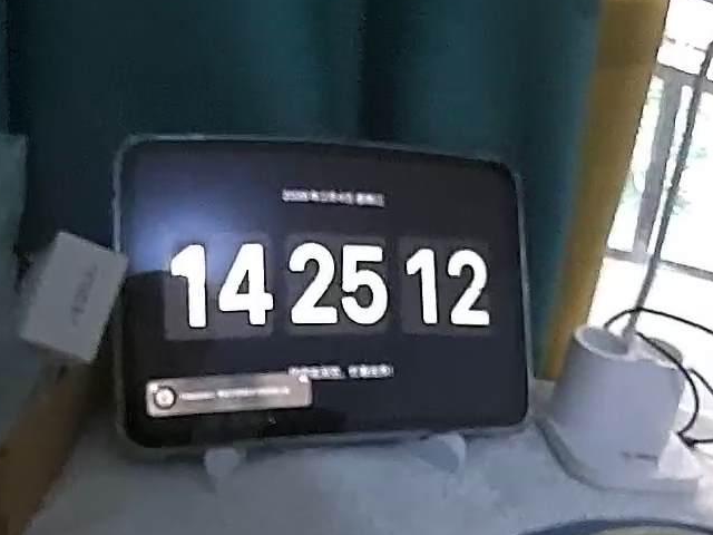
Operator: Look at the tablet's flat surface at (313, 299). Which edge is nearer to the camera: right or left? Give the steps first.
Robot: Normal (right, down, forward): x=0.32, y=-0.20, z=-0.93
Result: the left edge
